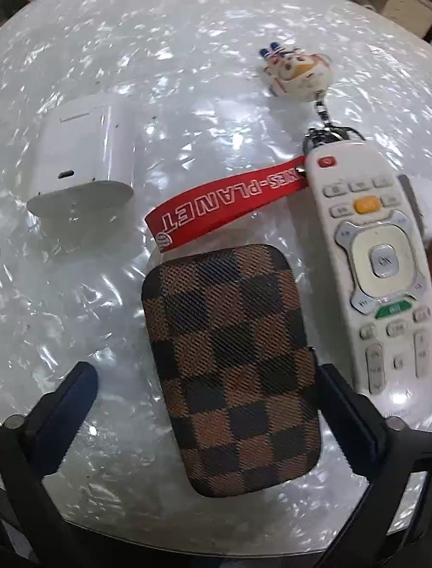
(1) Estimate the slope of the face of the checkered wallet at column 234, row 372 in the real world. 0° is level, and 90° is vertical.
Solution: 1 degree
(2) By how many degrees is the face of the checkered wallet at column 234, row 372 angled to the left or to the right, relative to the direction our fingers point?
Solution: 0 degrees
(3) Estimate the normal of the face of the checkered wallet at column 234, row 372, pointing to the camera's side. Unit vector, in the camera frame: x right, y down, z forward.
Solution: [0.03, -0.11, -0.99]
